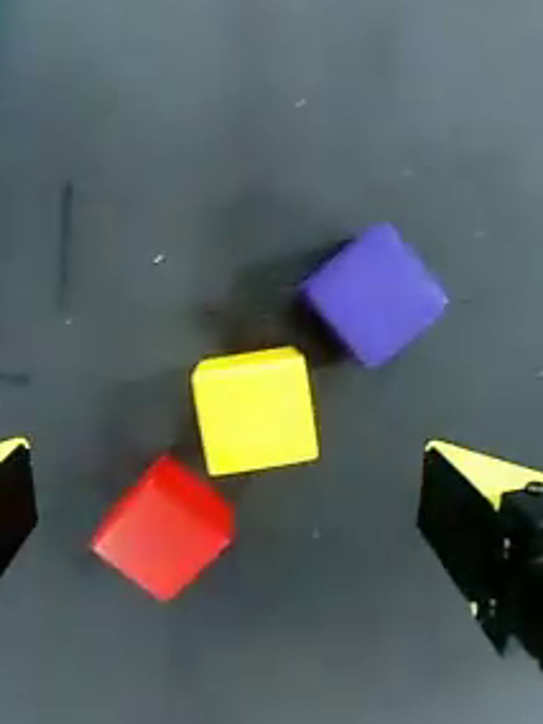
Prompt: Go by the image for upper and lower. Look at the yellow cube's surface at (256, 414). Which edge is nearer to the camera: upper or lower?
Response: Upper.

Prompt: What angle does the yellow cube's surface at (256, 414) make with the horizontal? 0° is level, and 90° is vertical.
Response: 1 degree.

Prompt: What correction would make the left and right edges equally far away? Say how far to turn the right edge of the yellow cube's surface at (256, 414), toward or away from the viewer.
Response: Turn it toward the viewer by 3 degrees.

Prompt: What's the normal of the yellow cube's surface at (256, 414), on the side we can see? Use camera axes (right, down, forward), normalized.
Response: (0.07, 0.09, -0.99)

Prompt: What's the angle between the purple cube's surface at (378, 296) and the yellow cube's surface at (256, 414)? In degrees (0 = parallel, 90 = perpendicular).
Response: 1 degree.

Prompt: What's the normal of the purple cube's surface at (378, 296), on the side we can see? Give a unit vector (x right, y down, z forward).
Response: (0.06, 0.10, -0.99)

